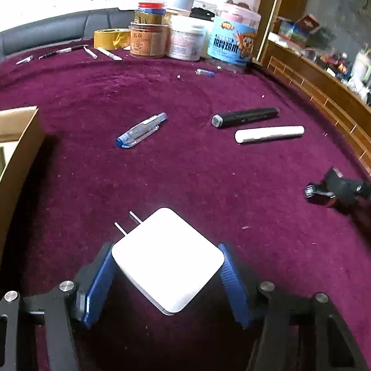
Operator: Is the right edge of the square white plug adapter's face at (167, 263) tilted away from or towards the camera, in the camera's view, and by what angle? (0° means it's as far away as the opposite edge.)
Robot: Away by 3 degrees
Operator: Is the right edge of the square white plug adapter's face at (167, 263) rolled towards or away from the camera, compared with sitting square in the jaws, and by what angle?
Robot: Away by 2 degrees
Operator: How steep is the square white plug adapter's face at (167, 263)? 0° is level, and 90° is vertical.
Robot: 5 degrees
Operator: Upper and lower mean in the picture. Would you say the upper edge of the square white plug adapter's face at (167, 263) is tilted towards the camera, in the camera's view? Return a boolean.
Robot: False
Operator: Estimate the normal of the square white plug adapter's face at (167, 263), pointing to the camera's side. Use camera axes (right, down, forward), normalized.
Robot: x=0.12, y=-0.62, z=-0.78
